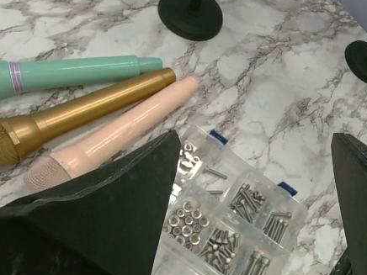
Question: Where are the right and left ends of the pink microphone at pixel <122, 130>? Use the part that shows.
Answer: <197, 82> and <30, 190>

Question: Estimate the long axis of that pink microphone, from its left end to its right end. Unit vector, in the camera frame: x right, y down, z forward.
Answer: [0.65, -0.53, 0.54]

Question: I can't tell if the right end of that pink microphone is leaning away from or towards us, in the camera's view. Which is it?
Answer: away from us

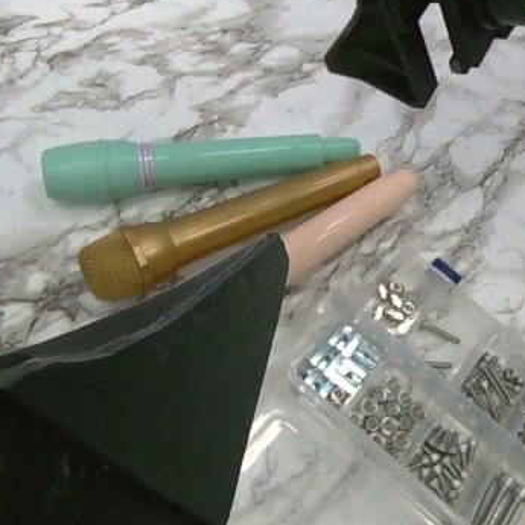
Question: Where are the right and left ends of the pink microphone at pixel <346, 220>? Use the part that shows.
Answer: <414, 175> and <276, 266>

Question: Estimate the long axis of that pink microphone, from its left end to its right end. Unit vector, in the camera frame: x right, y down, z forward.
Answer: [0.79, -0.51, 0.34]

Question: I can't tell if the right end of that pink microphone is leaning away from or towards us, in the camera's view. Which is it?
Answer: away from us

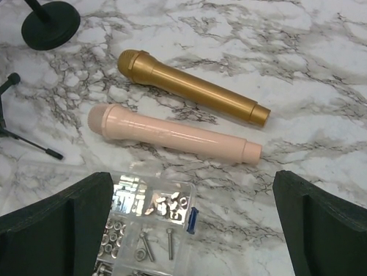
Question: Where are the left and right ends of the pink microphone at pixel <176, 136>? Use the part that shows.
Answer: <88, 116> and <260, 155>

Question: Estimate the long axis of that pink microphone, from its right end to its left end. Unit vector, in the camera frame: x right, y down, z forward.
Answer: [-0.94, -0.22, 0.25]

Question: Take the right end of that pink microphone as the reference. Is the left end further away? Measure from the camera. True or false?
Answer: true

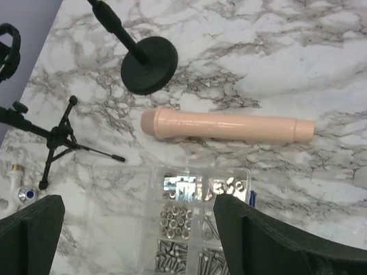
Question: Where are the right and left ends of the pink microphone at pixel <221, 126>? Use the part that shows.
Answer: <313, 132> and <140, 121>

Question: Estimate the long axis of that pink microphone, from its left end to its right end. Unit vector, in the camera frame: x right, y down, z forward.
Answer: [0.95, 0.08, -0.31]

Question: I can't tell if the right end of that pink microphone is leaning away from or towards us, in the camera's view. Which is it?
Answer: towards us

